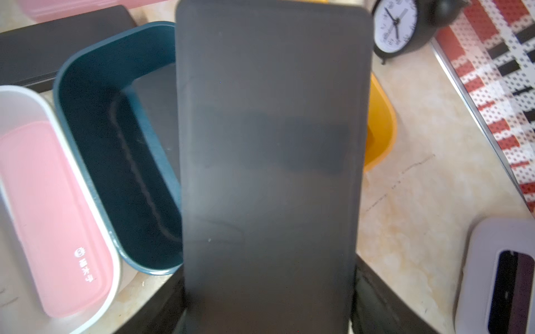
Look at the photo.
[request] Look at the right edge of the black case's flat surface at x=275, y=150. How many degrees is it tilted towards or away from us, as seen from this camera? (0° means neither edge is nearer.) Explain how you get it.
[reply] Normal (right, down, forward): [0.06, 0.13, -0.99]
Result: away by 6°
